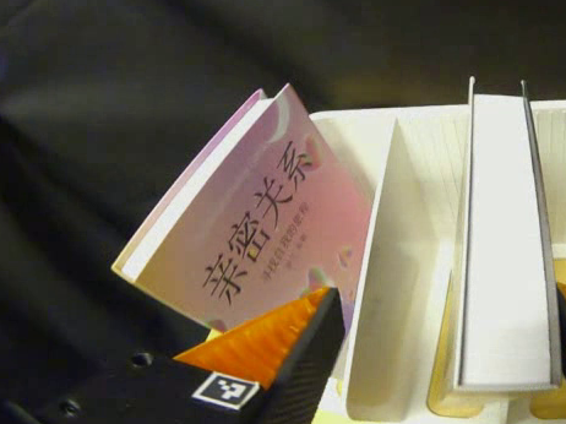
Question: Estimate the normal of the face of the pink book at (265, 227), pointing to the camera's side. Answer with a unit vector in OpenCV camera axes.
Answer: x=0.69, y=0.04, z=-0.72

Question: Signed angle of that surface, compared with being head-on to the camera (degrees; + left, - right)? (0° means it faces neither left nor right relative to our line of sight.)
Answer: -41

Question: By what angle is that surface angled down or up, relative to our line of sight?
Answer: down by 5 degrees

